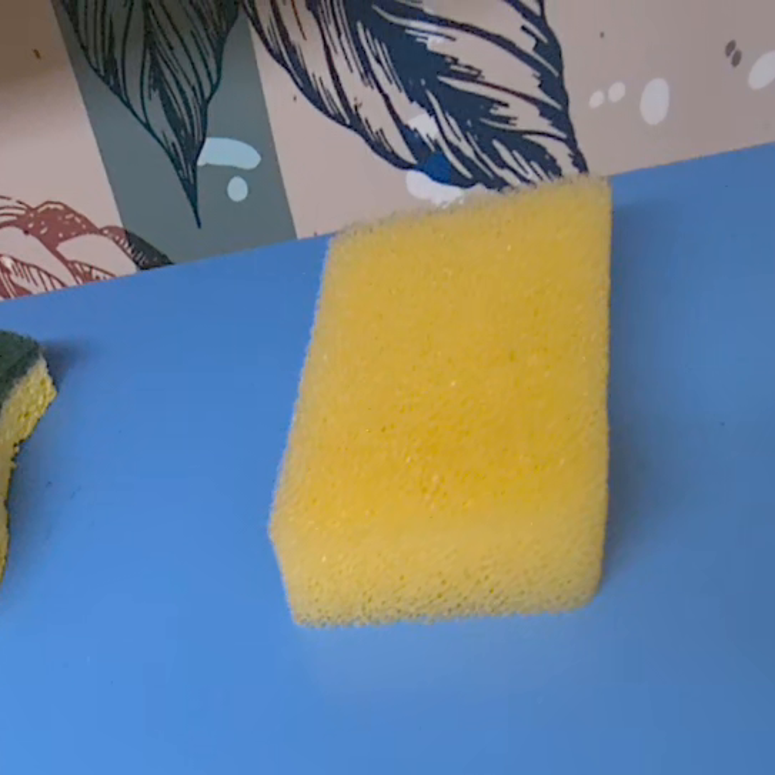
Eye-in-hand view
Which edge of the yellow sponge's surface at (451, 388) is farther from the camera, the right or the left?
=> the left edge
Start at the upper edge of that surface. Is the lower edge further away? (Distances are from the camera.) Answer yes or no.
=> no
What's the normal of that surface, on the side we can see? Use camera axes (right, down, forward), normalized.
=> (-0.16, -0.79, -0.59)
